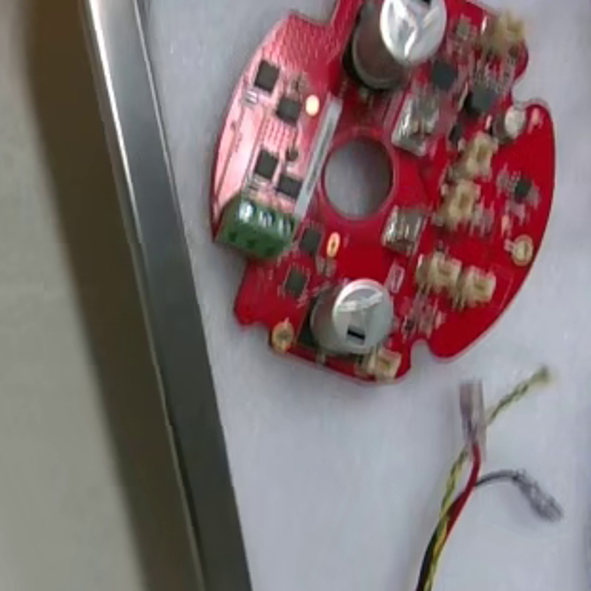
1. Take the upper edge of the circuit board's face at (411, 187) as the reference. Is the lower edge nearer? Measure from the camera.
yes
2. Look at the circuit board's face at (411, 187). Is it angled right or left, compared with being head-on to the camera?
right
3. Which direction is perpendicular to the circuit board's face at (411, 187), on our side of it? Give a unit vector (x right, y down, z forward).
[0.34, -0.11, -0.93]
